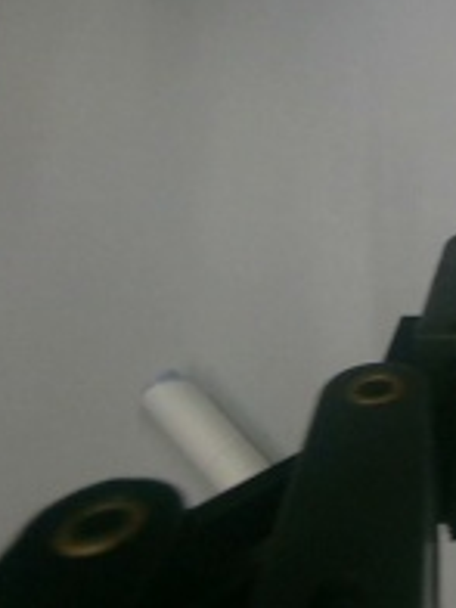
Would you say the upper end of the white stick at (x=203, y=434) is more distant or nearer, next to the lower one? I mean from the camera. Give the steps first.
Ends: upper (x=154, y=383); lower (x=251, y=483)
Axis, lower to upper (right, down, forward): x=-0.63, y=-0.65, z=0.41
Result: more distant
